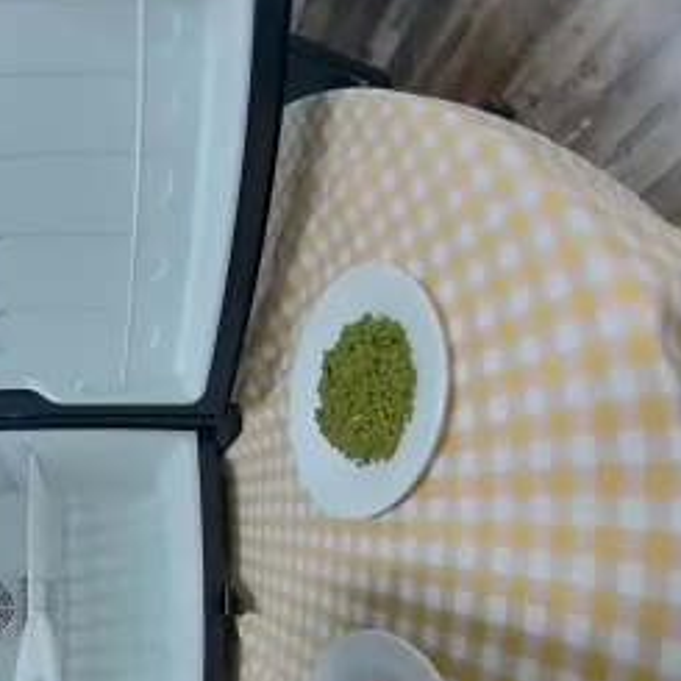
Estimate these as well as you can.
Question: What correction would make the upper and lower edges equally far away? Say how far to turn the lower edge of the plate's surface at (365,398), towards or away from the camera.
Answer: turn it 11 deg away from the camera

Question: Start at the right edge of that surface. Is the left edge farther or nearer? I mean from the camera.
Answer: farther

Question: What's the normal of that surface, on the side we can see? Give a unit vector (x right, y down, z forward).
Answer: (-0.80, -0.15, -0.59)

